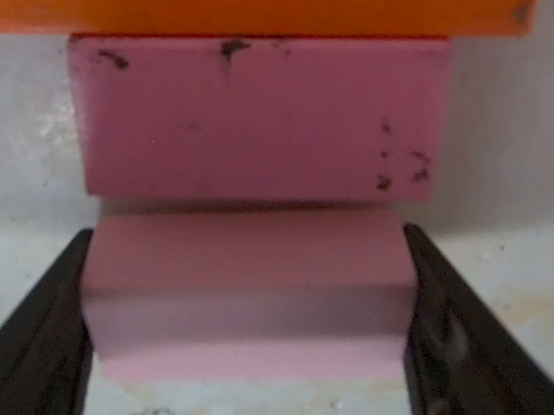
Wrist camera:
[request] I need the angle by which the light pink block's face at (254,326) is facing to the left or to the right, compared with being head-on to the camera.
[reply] Right by 5°
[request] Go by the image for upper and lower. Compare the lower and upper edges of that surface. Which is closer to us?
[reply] Upper
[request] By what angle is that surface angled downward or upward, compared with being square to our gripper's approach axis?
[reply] Up by 6°
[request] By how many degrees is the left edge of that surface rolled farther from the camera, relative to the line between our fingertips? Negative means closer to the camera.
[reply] -2
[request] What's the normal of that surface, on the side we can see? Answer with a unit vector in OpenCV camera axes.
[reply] x=0.10, y=0.68, z=-0.72
